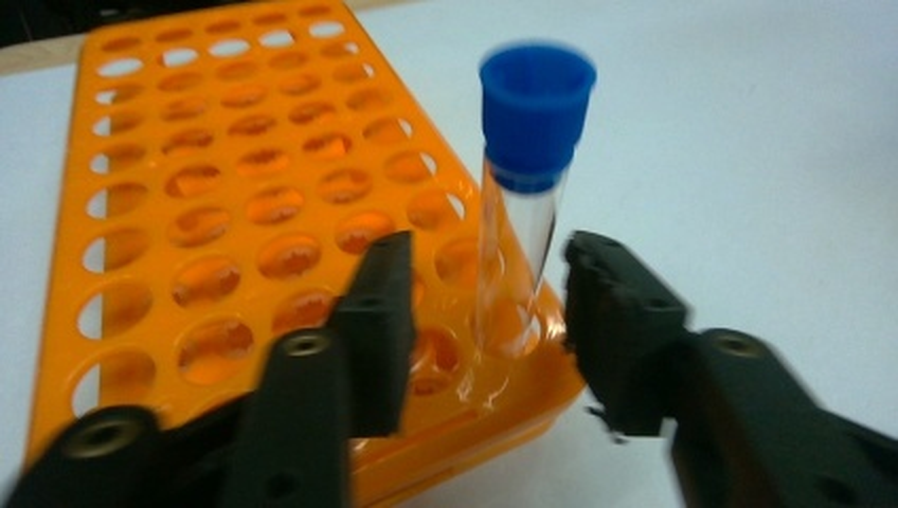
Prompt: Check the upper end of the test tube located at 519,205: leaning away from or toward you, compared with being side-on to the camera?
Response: toward

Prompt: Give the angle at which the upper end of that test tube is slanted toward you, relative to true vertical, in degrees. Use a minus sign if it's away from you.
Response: 3

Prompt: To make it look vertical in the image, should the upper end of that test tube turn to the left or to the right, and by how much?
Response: turn it left by 7 degrees

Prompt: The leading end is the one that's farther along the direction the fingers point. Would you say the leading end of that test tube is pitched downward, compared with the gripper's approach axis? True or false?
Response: true

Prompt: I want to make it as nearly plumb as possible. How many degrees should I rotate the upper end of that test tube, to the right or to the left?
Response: turn it right by 2 degrees

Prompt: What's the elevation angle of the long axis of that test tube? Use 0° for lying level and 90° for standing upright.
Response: 87 degrees

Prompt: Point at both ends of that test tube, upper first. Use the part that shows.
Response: 538,42 and 501,356

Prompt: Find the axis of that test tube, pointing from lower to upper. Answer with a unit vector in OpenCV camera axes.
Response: [-0.04, -0.61, -0.79]

